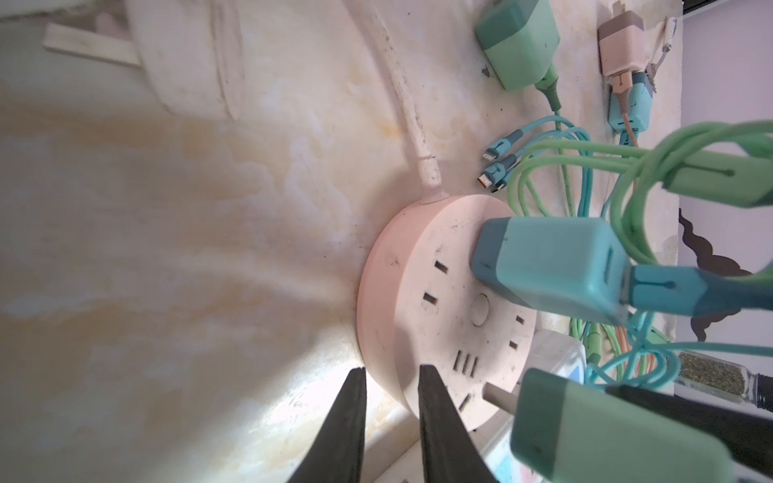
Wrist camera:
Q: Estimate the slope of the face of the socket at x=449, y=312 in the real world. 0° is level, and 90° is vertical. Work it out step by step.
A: Normal (right, down, forward): (0.55, 0.06, -0.83)
Up: (0.56, 0.06, -0.83)
Result: 0°.
